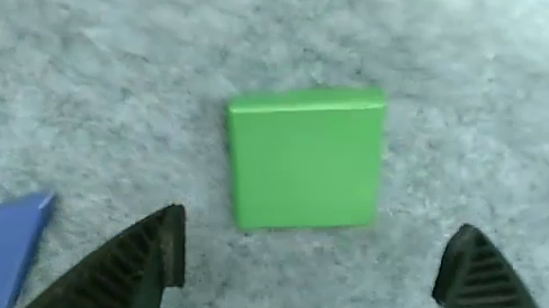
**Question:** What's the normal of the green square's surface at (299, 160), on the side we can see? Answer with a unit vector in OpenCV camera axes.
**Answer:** (0.06, 0.46, -0.88)

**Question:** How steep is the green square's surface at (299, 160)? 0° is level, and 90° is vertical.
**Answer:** 2 deg.

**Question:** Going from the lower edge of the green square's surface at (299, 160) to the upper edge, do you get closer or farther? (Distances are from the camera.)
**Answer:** Closer.

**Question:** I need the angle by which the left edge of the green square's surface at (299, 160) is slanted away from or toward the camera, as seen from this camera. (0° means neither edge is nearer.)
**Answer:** Toward by 7 deg.

